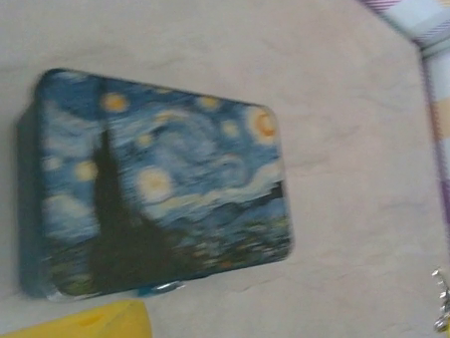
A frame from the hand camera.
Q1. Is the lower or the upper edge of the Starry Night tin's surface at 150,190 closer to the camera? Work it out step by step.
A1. Normal (right, down, forward): [0.56, -0.24, -0.79]
Result: lower

